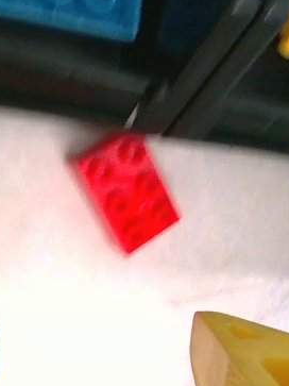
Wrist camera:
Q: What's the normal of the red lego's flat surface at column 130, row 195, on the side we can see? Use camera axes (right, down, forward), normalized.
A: [0.45, 0.17, -0.88]
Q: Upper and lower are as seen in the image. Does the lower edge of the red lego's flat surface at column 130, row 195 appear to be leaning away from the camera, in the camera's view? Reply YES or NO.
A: YES
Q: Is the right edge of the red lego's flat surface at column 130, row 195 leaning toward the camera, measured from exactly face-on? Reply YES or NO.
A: NO
